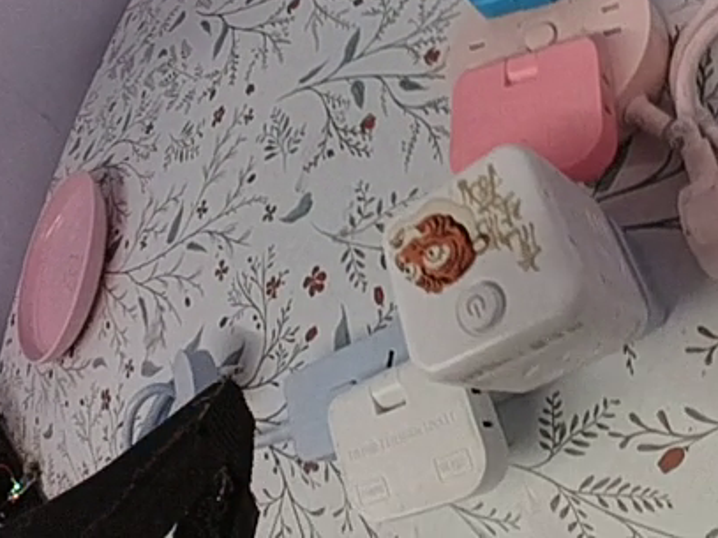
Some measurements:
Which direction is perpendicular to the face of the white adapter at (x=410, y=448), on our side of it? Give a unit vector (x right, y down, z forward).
[-0.66, -0.23, -0.72]
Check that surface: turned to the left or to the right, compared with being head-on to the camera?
Left
